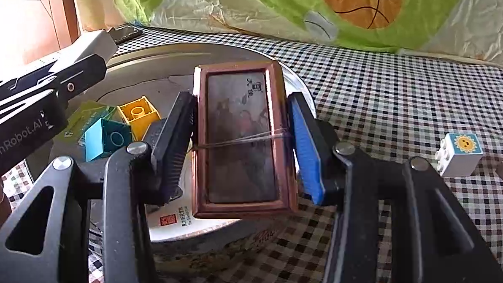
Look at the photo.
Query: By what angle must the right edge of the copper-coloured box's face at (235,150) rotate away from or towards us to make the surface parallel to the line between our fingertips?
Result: Turn it away from us by 7 degrees.
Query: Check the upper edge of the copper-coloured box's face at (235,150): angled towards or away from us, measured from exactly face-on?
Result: Away from us.
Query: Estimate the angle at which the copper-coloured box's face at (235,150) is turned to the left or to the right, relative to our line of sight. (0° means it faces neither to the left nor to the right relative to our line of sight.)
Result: To the left by 8 degrees.
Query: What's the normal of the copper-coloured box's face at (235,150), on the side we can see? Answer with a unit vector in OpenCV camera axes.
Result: x=-0.08, y=-0.20, z=-0.98
